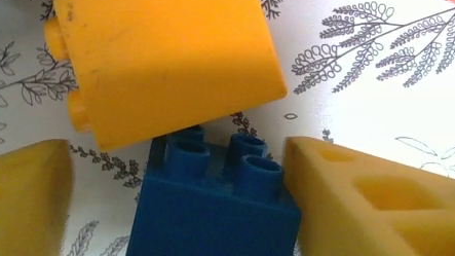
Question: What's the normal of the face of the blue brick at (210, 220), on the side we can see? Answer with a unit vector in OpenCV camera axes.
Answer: (0.12, 0.27, -0.96)

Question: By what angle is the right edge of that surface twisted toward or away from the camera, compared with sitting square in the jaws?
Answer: 0°

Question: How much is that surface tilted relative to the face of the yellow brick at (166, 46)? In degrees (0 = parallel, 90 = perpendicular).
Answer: 1°

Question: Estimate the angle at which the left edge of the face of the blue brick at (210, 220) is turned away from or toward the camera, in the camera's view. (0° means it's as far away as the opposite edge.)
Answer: Toward the camera by 5°

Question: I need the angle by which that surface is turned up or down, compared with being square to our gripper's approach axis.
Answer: Up by 27°

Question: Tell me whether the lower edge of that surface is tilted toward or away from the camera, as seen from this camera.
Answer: Away from the camera

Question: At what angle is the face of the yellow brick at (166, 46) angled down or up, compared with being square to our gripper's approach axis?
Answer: Up by 26°

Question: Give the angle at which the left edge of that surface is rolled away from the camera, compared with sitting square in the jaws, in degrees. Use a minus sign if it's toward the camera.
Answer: 1

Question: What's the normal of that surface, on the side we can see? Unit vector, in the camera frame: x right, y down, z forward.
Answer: (0.11, 0.28, -0.95)

